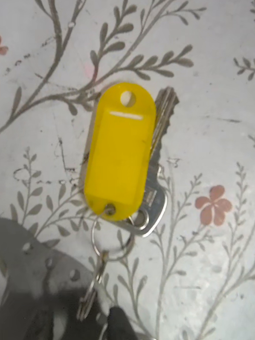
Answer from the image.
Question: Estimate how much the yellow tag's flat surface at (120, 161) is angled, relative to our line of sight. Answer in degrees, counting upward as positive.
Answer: 6

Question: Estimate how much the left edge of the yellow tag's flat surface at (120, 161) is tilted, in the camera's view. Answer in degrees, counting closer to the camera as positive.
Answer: 7

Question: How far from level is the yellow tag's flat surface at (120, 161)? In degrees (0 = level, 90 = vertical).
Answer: 4 degrees

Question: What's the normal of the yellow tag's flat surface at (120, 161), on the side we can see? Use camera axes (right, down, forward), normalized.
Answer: x=0.15, y=-0.07, z=-0.99

